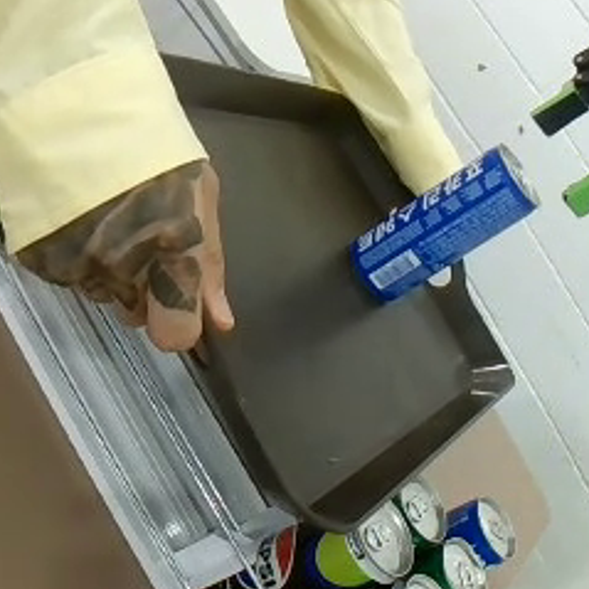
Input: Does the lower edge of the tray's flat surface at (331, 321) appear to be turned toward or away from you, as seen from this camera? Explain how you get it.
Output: Normal (right, down, forward): (0.74, -0.47, -0.48)
Result: Toward.
